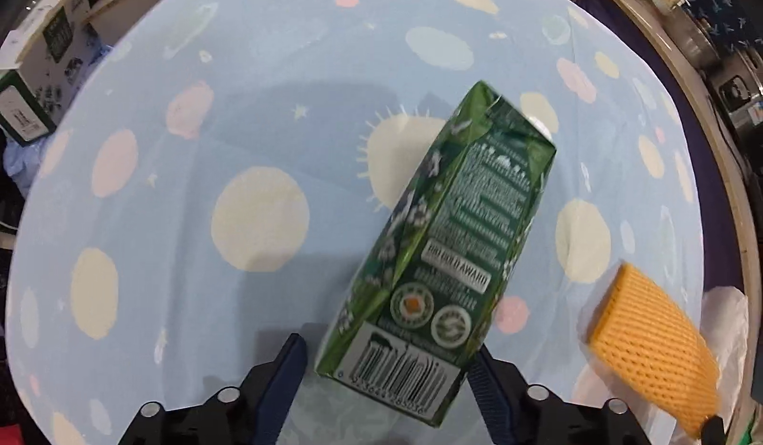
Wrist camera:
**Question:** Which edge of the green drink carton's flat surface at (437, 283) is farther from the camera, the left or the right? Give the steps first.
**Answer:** Normal (right, down, forward): [0.09, -0.12, -0.99]
Result: The right edge

